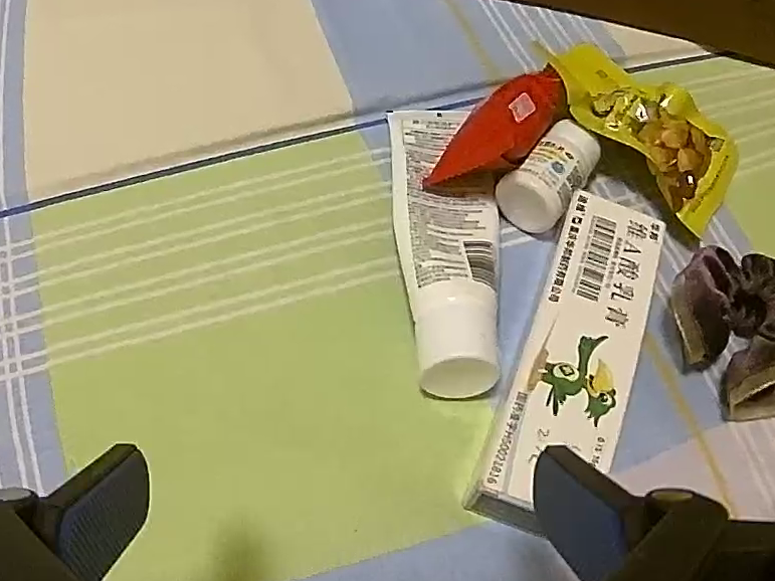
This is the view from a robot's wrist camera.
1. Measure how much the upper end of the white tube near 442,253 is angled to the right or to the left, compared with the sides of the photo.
Left by 14°
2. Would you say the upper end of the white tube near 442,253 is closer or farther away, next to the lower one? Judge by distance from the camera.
Farther away
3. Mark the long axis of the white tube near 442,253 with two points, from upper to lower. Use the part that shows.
405,110 and 476,396
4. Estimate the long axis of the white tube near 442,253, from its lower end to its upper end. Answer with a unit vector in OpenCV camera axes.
[-0.12, -0.74, 0.66]
